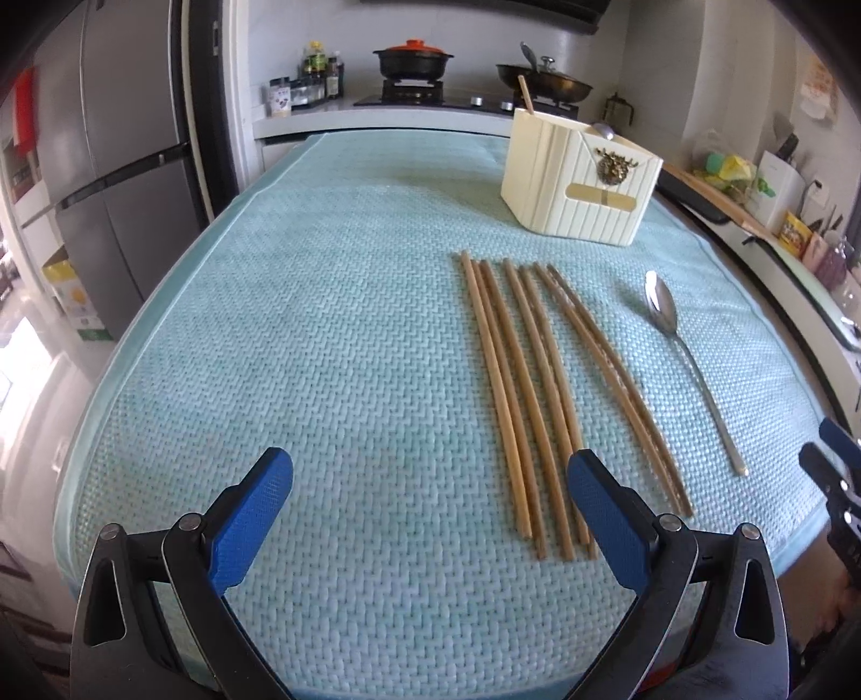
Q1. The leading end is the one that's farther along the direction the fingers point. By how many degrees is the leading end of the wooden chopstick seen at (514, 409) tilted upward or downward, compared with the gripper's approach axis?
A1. Up by 33°

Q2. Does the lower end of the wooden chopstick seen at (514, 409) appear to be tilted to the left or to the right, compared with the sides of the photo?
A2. Right

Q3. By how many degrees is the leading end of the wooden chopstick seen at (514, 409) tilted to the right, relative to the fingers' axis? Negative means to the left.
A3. -3

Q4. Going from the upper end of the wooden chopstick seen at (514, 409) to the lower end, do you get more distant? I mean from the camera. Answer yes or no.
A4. No

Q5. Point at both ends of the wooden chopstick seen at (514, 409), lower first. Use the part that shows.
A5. (544, 558) and (474, 260)

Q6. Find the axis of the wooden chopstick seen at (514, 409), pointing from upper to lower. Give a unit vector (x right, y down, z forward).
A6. x=0.06, y=0.73, z=-0.68

